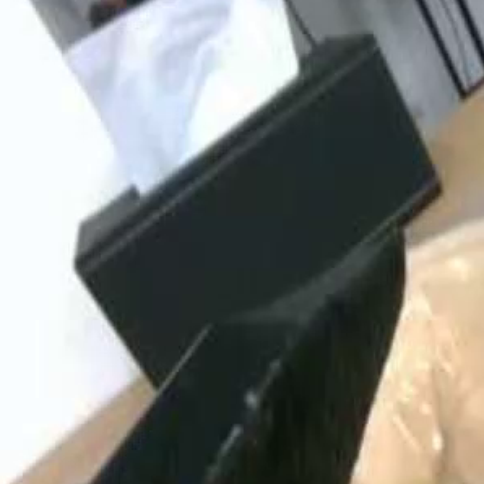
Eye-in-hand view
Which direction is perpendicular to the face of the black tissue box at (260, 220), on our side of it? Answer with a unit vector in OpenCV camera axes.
x=0.14, y=0.15, z=-0.98
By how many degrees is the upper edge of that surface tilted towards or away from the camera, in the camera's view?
Towards by 8 degrees.
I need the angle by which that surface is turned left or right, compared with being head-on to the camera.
Right by 9 degrees.
